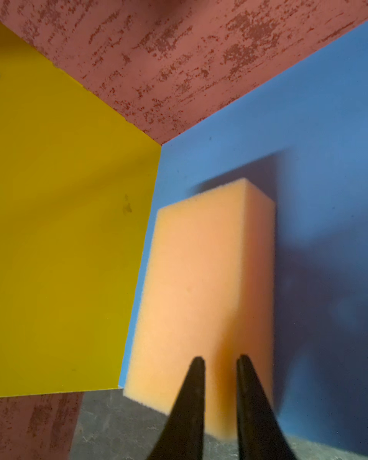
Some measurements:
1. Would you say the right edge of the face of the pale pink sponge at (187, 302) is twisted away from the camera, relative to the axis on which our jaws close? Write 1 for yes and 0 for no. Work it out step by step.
Normal (right, down, forward): [-0.71, -0.35, -0.61]
Line between the fingertips: [0.99, 0.00, -0.11]
Result: 0
